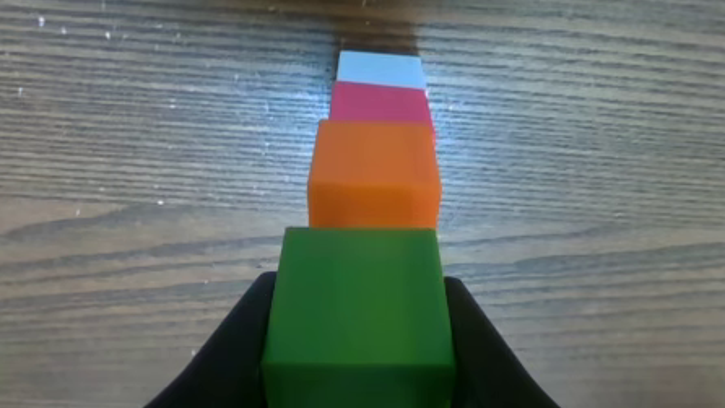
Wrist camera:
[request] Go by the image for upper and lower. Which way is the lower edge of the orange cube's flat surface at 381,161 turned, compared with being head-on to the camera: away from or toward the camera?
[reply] toward
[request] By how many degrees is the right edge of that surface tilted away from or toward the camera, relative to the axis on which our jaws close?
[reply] toward by 2°
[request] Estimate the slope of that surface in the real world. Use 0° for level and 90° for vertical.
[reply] 83°
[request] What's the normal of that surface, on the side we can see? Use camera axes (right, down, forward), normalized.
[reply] x=-0.01, y=-0.73, z=-0.68
